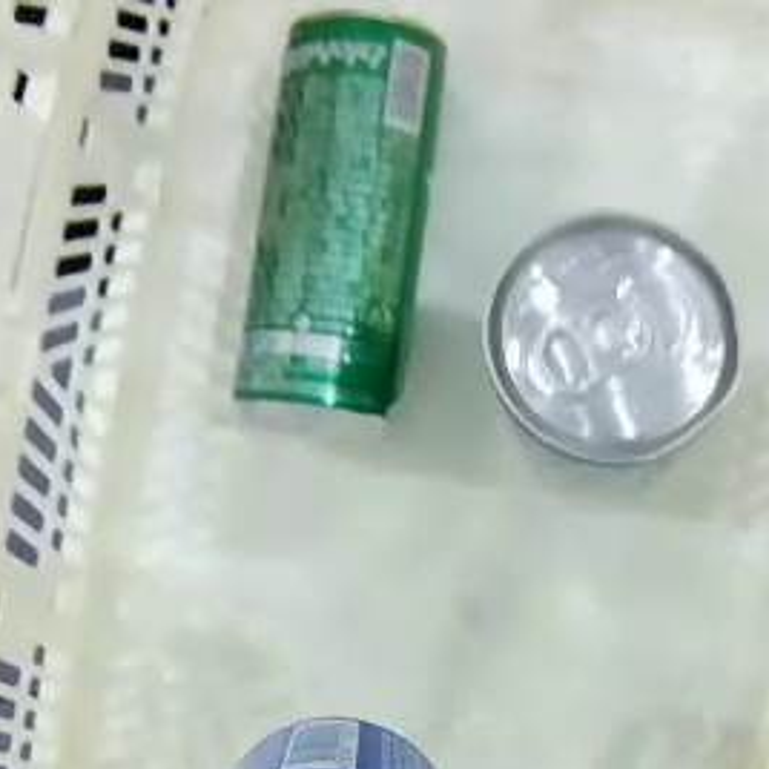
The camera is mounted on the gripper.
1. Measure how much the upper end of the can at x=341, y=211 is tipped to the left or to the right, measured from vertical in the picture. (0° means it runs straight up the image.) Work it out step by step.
Ends: upper x=369, y=16; lower x=314, y=407
Result: right by 8°
